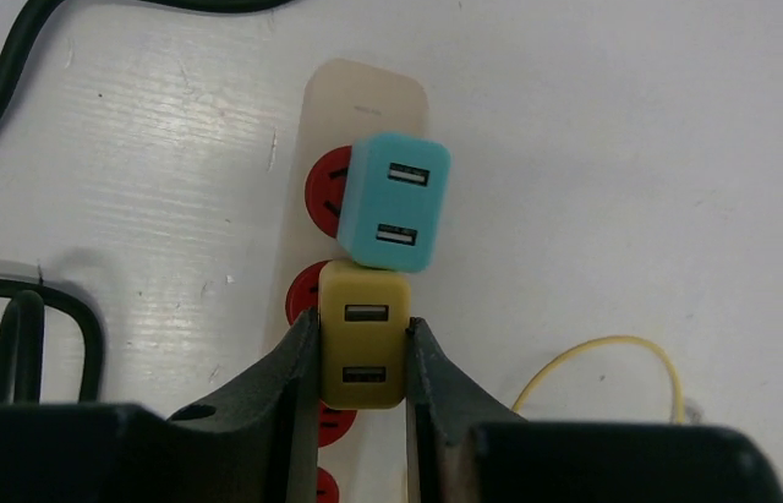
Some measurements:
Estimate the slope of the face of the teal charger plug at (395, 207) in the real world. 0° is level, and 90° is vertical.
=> 6°.
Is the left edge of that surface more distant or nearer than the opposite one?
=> Nearer.
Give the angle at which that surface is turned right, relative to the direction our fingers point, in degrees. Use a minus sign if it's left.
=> 12
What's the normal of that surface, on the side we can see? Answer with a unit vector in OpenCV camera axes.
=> (0.15, 0.13, -0.98)
